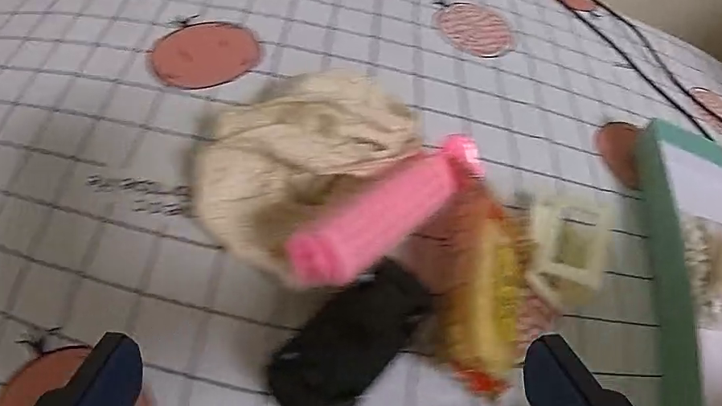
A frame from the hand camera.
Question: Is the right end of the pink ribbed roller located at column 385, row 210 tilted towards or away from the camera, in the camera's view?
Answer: away

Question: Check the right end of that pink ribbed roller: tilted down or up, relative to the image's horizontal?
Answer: up

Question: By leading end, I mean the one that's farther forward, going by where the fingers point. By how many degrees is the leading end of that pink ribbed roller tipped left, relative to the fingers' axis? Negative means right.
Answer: -42

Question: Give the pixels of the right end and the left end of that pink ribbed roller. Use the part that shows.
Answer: column 476, row 145 and column 293, row 275

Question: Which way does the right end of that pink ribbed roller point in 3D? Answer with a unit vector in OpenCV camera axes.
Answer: (0.60, -0.39, 0.69)

